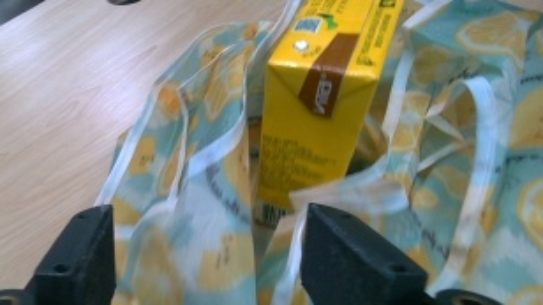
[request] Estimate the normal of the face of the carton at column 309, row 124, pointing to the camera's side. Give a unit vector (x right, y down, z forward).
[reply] (-0.29, 0.63, -0.72)
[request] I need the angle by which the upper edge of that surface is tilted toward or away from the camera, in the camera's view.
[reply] 36 degrees toward
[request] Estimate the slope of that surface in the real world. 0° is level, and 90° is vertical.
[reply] 87 degrees
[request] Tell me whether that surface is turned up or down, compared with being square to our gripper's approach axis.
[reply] down
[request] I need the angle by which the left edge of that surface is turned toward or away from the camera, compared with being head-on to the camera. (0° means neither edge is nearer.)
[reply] 16 degrees away
